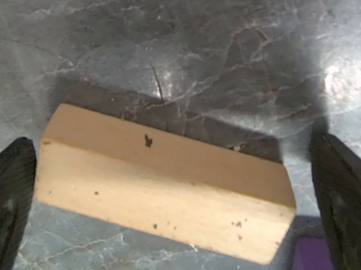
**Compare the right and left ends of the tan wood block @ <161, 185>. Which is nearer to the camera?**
Left.

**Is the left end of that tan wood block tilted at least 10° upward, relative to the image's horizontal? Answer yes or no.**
Yes.

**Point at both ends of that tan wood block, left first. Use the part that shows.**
<39, 144> and <295, 229>

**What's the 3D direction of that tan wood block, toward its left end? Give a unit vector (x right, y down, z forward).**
x=-0.95, y=-0.27, z=-0.15

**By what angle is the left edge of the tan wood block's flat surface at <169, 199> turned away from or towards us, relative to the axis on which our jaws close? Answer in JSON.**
{"direction": "away", "degrees": 5}

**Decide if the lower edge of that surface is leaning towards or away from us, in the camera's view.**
Away.

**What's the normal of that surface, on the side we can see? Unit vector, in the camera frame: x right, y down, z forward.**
x=-0.07, y=0.69, z=-0.72

